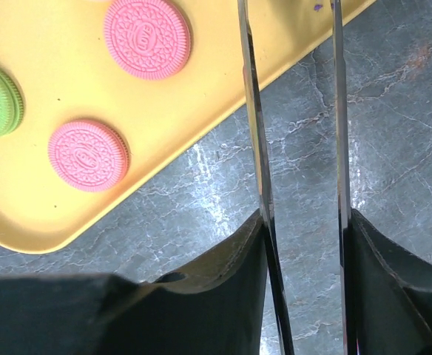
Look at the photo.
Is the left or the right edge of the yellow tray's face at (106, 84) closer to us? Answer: right
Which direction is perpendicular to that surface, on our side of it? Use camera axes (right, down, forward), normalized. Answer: x=-0.24, y=0.31, z=-0.92
